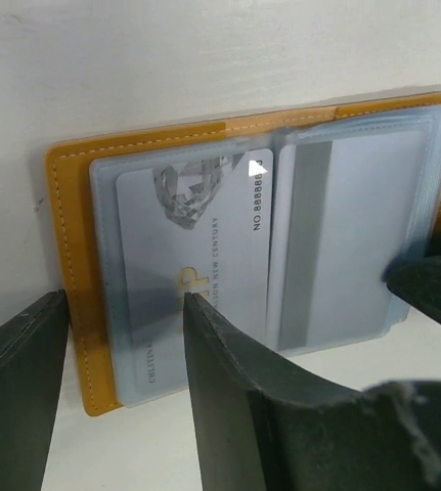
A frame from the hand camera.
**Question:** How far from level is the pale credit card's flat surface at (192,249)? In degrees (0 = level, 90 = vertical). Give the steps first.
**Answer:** Normal (right, down, forward): (0.45, 0.40, -0.80)
Up: (0.48, 0.40, -0.78)
Result: 2°

